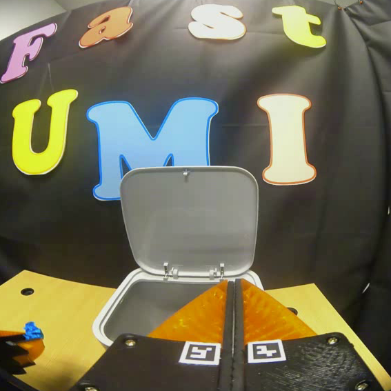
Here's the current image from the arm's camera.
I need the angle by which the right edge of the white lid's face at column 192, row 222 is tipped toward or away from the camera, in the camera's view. 8° toward the camera.
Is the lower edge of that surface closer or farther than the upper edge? Farther.
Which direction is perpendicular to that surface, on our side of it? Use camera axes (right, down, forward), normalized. [-0.12, 0.36, -0.93]
